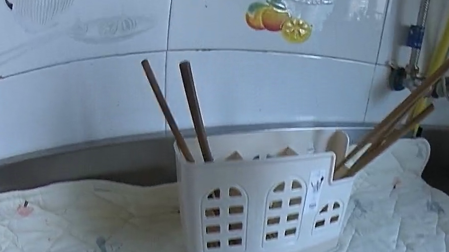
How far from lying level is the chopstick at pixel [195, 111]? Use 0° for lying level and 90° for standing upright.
65 deg
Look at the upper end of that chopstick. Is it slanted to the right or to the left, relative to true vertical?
to the left
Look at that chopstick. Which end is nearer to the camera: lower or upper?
the upper end
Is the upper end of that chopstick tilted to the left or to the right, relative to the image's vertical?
to the left
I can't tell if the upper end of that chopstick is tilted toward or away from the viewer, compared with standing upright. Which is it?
toward the viewer
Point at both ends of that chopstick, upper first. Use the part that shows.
[183, 60] and [209, 162]
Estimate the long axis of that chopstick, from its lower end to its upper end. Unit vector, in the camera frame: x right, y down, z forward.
(-0.15, -0.74, -0.66)
